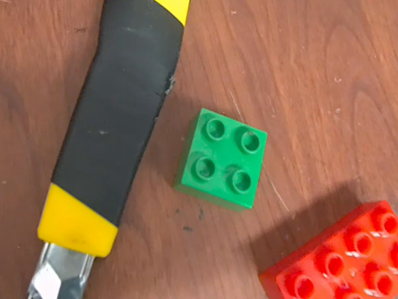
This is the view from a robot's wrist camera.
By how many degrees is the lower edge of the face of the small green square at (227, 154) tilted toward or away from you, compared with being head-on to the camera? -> 11 deg toward.
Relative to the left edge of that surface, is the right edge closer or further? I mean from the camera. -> Further.
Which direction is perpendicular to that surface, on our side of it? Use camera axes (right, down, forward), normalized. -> x=0.23, y=-0.19, z=-0.96
